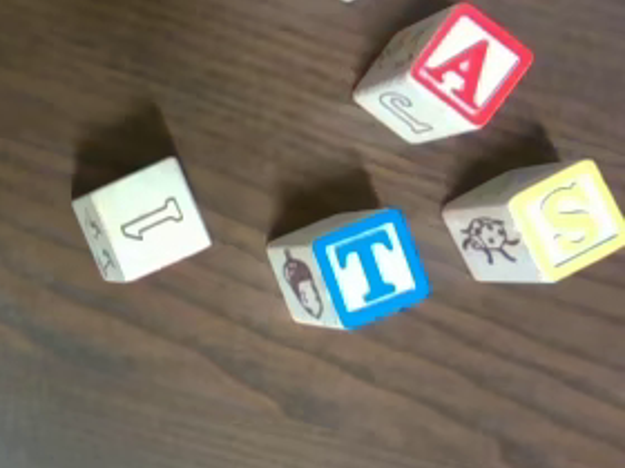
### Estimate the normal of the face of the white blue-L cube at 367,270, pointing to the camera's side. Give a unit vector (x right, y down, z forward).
x=0.47, y=-0.04, z=-0.88

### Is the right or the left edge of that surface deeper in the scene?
the right edge

